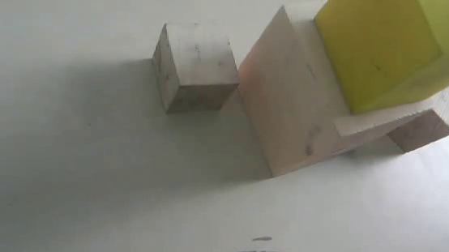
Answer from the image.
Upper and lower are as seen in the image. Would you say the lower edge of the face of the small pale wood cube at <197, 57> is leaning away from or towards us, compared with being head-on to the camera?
Towards
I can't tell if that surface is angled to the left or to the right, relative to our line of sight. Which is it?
Right
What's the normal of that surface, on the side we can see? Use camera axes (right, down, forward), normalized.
x=0.33, y=-0.38, z=-0.87
